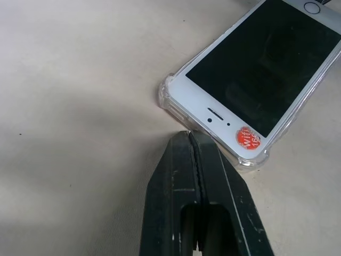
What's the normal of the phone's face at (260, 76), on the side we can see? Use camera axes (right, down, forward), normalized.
(0.07, -0.37, -0.93)
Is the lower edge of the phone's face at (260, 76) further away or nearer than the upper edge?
nearer
